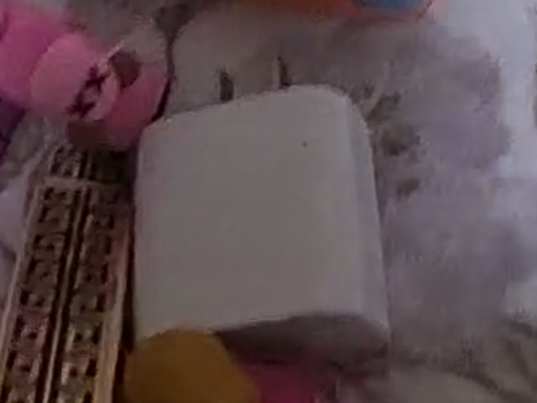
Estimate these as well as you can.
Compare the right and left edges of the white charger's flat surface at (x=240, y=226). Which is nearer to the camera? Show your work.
Normal (right, down, forward): (-0.36, -0.38, -0.85)
Result: right

